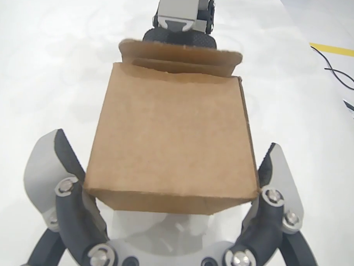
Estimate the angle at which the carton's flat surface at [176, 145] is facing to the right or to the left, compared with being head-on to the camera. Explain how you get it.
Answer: Normal (right, down, forward): [0.12, -0.54, -0.83]
Result: right by 8°
